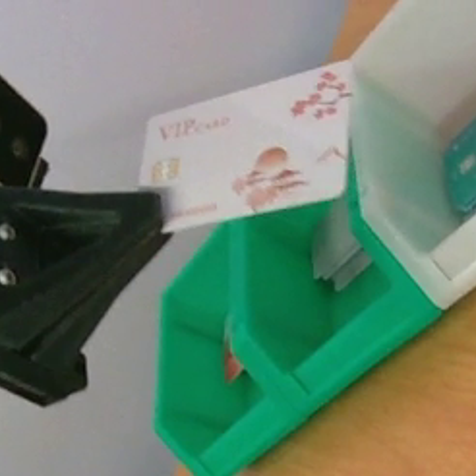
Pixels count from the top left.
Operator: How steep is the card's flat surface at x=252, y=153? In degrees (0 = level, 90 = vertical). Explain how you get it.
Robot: Normal (right, down, forward): (-0.42, -0.53, -0.73)
Up: (-0.83, -0.39, -0.39)
Result: 32°.
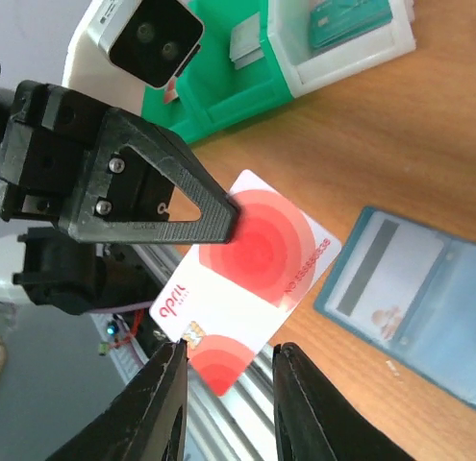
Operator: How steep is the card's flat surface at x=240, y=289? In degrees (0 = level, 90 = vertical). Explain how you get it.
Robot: Normal (right, down, forward): (-0.48, -0.08, -0.87)
Up: (-0.60, -0.29, -0.74)
Result: 16°.
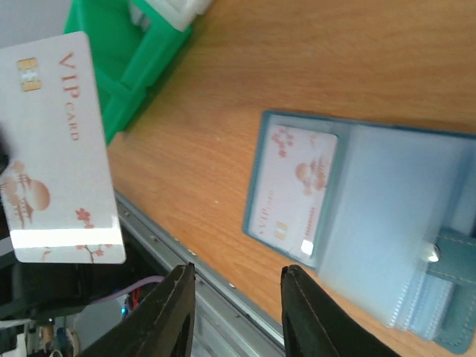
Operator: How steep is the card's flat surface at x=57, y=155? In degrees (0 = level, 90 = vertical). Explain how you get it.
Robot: Normal (right, down, forward): (-0.19, 0.21, -0.96)
Up: (-0.74, 0.00, -0.67)
Result: 38°.
